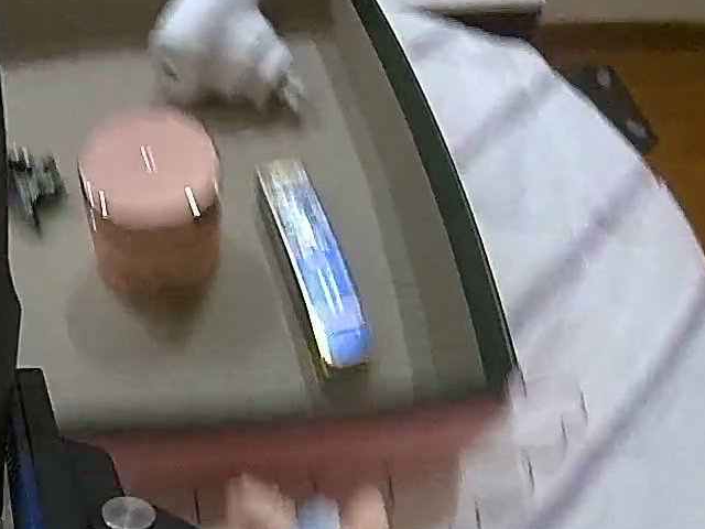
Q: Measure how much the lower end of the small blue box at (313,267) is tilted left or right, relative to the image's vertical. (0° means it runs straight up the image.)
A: 20 deg right
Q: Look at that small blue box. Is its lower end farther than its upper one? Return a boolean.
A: False
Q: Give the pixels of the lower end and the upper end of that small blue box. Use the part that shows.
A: (349,375) and (272,162)
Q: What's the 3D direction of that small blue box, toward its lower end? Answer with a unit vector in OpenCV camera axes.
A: x=0.34, y=0.81, z=-0.48
